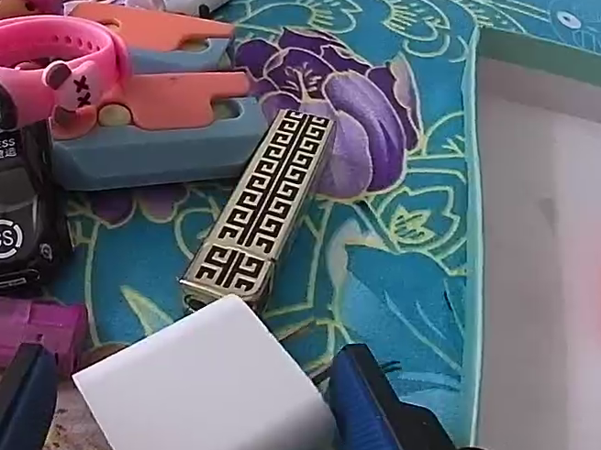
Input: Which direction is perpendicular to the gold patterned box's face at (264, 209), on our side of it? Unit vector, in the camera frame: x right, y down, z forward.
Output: x=0.08, y=-0.67, z=-0.74
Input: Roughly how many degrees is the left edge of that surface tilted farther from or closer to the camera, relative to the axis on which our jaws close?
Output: Farther by 4°
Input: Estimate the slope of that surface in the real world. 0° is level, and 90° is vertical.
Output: 3°
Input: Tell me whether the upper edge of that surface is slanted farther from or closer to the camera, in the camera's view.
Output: Farther
